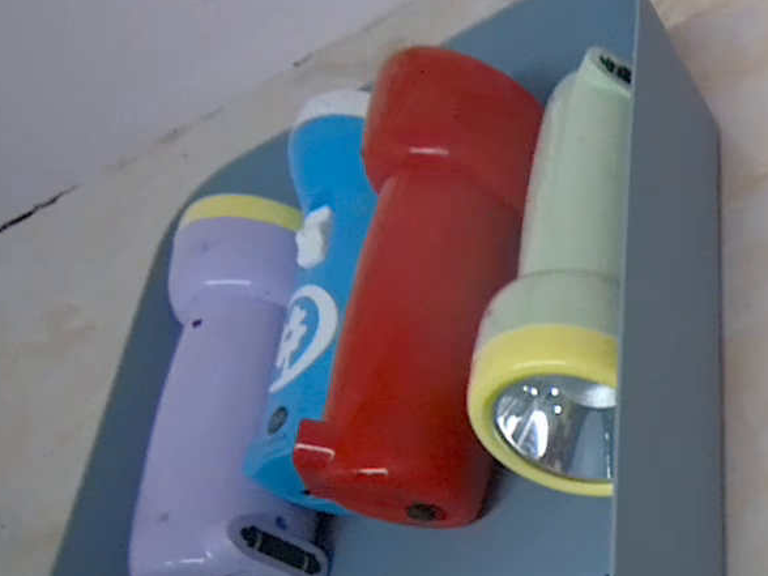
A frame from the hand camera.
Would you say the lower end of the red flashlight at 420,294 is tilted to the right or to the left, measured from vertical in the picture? Left.
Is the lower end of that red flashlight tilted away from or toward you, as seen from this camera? Toward.
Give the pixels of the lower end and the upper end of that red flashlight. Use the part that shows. 377,519 and 466,54
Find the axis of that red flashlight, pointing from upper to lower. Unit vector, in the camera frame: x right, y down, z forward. (-0.25, 0.87, -0.44)
